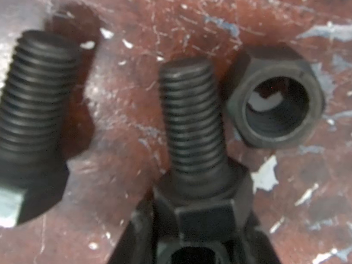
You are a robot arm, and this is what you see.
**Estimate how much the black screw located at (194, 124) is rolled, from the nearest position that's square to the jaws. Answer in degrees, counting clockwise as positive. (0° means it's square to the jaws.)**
-9

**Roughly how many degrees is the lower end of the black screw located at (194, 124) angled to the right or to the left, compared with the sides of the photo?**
8° to the right

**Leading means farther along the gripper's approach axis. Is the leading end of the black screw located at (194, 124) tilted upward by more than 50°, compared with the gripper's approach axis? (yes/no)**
yes

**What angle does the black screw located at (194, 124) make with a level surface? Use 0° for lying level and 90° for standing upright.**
9°

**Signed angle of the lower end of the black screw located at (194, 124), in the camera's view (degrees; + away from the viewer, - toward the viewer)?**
23

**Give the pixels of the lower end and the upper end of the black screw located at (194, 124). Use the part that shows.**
(205, 197) and (185, 58)

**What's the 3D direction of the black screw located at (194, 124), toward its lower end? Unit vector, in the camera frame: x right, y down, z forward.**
(0.16, 0.91, 0.38)

